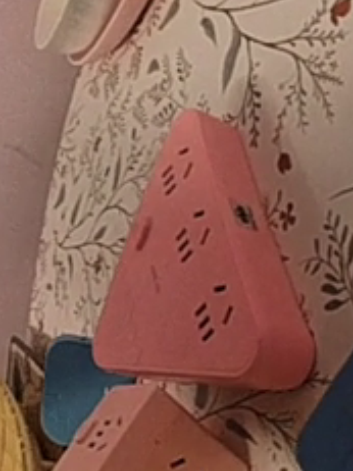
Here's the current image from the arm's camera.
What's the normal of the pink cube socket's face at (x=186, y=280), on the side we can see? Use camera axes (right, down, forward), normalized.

[-0.80, -0.28, -0.53]

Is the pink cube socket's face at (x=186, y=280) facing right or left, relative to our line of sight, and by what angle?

55 degrees left

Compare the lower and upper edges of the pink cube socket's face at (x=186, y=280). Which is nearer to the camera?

lower

